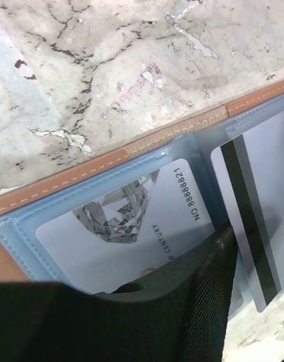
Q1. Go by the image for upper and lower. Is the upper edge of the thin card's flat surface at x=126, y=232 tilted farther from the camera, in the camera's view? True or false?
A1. false

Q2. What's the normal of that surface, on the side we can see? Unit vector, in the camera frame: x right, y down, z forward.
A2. (0.24, 0.23, -0.94)

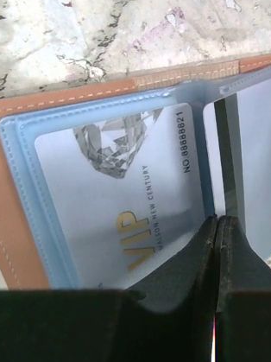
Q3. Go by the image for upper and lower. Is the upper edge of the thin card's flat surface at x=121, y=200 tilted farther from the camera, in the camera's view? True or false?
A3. false

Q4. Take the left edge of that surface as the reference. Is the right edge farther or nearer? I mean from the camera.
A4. farther

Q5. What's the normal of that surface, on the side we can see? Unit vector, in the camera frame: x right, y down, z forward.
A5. (0.25, 0.30, -0.92)

